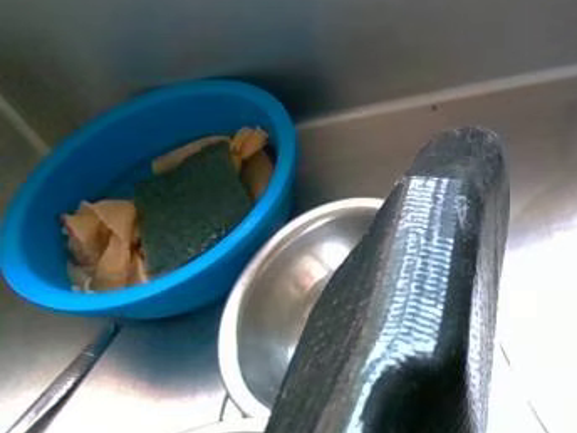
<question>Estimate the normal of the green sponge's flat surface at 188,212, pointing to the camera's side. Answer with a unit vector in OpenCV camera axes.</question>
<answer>(-0.37, -0.60, -0.71)</answer>
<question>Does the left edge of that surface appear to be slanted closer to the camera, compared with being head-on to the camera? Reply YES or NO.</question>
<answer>NO</answer>
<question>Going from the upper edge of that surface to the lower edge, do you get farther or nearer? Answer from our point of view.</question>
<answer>Nearer</answer>
